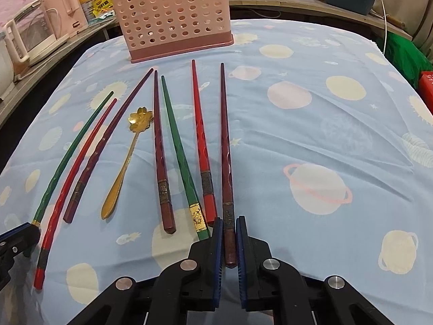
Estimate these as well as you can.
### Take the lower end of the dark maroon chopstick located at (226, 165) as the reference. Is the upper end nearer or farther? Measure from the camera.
farther

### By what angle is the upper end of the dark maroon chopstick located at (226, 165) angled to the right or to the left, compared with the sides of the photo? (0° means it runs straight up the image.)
2° to the left

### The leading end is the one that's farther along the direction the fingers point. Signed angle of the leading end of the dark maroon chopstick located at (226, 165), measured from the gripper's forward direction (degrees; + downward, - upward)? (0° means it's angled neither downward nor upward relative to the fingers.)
-39

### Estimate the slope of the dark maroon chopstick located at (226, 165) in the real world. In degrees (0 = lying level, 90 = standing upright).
2°

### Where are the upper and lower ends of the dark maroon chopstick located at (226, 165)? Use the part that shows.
(222, 63) and (231, 268)

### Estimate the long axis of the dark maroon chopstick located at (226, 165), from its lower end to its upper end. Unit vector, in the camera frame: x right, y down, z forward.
[-0.01, -0.77, 0.63]

